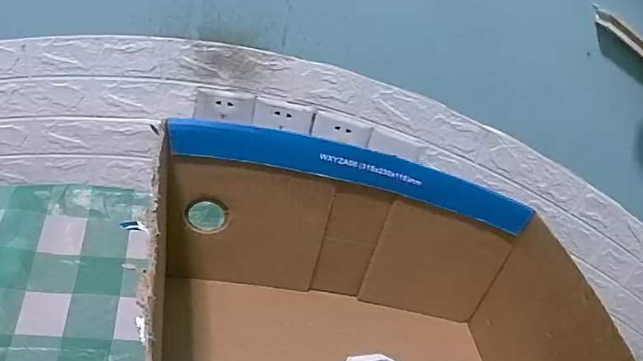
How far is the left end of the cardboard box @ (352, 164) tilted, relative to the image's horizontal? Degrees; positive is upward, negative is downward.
14
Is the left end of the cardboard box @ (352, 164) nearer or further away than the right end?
Nearer
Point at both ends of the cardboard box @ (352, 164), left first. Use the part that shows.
(165, 137) and (530, 227)
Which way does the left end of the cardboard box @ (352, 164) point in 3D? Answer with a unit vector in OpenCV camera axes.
(-0.95, -0.16, -0.25)
